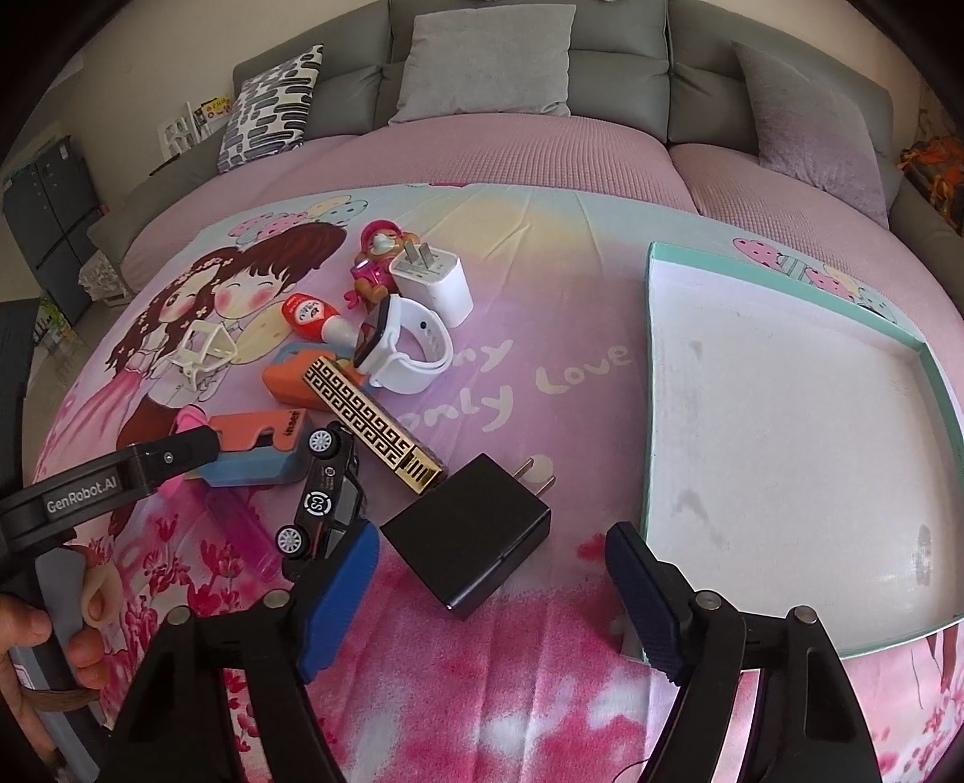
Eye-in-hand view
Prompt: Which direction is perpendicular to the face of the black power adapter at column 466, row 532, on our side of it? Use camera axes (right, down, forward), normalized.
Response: [-0.06, -0.67, -0.74]

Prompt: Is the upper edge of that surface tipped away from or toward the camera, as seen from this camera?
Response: away from the camera

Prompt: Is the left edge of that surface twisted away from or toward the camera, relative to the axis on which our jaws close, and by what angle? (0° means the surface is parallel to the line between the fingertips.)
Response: 3 deg away from the camera

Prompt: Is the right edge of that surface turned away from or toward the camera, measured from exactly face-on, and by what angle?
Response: 6 deg toward the camera

